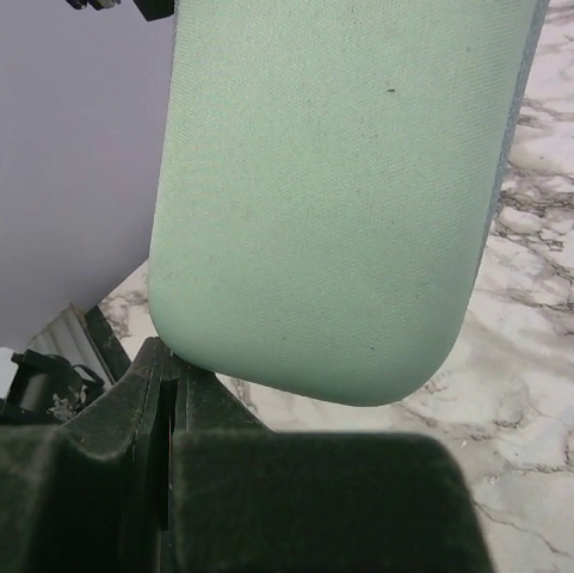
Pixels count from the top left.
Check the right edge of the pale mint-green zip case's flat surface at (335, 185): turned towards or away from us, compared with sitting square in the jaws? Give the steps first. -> Normal (right, down, forward): [-0.05, 0.13, -0.99]
Line between the fingertips: [0.98, -0.01, 0.19]
Result: towards us
